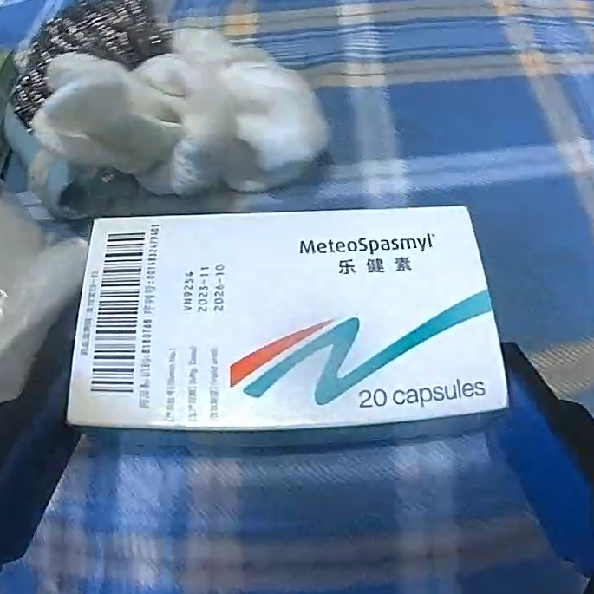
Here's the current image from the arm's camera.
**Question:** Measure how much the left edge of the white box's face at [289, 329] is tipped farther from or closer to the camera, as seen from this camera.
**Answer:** 1° farther.

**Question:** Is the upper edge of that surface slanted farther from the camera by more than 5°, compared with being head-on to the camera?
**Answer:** Yes.

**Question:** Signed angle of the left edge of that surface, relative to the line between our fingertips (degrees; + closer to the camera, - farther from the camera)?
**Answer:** -1

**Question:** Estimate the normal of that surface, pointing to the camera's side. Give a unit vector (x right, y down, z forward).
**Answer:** (0.00, -0.43, -0.90)

